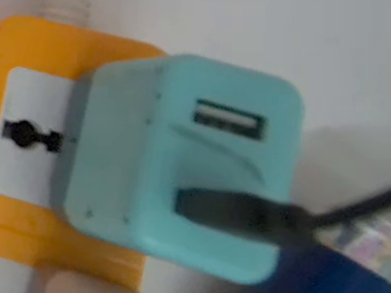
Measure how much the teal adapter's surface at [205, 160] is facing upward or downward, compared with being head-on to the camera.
Down by 1 degree.
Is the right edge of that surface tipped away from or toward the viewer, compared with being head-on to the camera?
Away.
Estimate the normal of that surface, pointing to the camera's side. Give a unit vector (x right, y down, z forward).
x=0.50, y=0.01, z=-0.86
